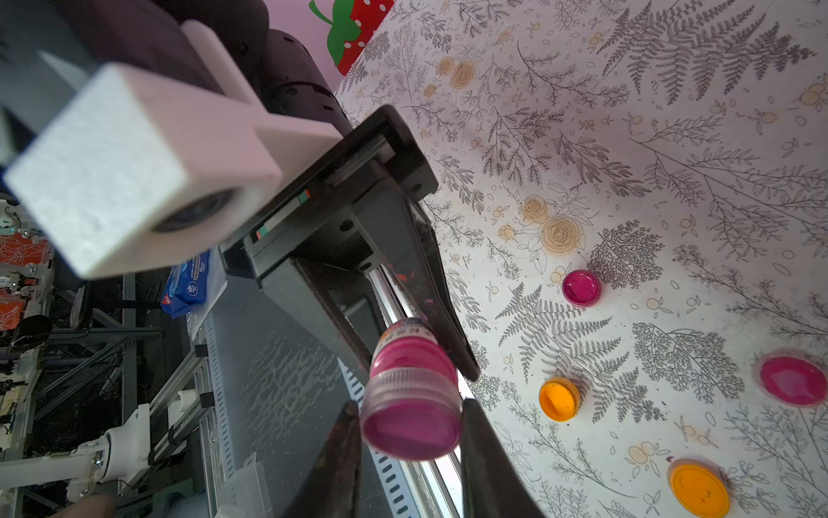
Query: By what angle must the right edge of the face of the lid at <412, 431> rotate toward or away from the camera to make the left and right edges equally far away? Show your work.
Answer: Normal (right, down, forward): (-0.01, 0.37, -0.93)
Result: Turn it away from the camera by 1°.
